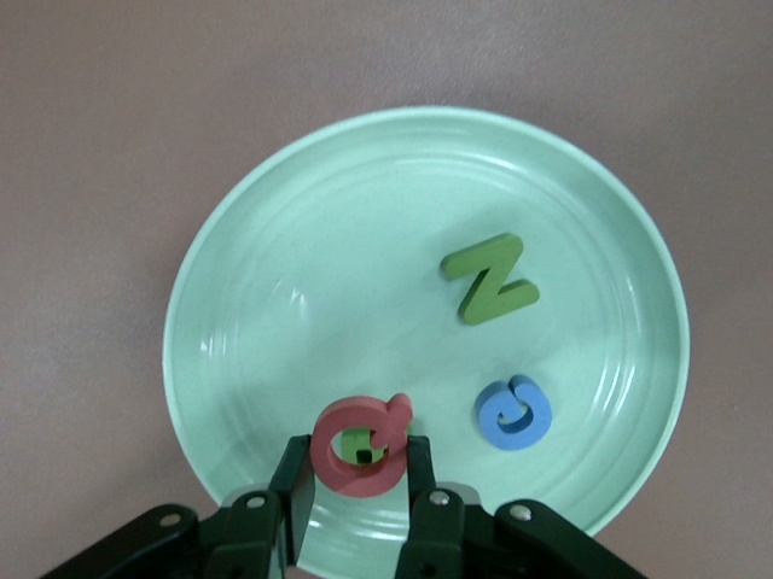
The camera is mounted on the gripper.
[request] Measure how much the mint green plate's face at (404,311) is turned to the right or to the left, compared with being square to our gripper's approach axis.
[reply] 1 degree to the left
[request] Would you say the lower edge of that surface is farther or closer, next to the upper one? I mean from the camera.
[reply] farther
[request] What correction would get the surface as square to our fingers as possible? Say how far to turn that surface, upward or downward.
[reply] turn it 9 degrees upward
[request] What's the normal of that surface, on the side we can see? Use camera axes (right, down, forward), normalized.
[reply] [-0.01, 0.26, -0.97]
